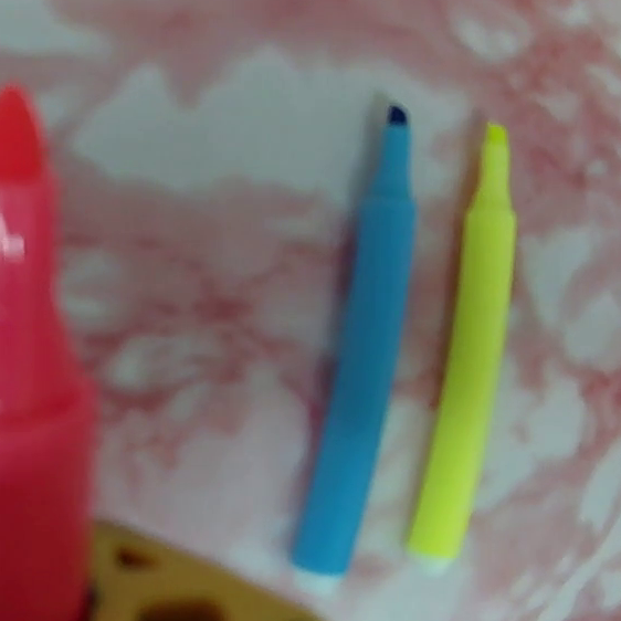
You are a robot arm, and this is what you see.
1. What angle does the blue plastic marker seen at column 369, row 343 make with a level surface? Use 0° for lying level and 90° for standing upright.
1°
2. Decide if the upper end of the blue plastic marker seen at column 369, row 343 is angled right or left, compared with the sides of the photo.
Right
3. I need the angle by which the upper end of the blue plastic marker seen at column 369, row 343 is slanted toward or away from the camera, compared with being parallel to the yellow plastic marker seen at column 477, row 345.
Toward by 1°
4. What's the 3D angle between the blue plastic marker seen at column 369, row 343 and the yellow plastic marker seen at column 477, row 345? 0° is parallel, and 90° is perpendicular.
2°
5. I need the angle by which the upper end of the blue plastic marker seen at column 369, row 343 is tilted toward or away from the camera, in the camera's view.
Away by 5°
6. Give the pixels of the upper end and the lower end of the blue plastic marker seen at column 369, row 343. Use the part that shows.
column 396, row 105 and column 314, row 573
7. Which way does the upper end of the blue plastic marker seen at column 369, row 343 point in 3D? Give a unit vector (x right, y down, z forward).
x=0.16, y=-0.98, z=0.10
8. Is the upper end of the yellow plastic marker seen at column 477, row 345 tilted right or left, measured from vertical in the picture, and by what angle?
Right by 8°
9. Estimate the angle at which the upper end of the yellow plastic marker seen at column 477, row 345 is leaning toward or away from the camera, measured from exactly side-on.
Away by 7°
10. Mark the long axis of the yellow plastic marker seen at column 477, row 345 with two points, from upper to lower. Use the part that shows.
column 491, row 124 and column 432, row 560
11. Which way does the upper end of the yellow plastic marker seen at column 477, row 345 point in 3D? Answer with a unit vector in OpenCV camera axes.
x=0.15, y=-0.98, z=0.13
